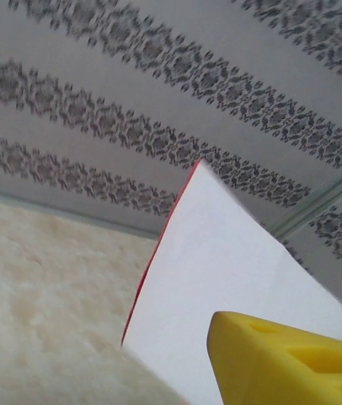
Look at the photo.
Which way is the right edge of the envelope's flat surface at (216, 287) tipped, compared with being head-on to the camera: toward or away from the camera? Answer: away from the camera
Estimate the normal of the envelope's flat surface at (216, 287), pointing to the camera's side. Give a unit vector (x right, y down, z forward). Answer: [0.66, -0.27, -0.70]
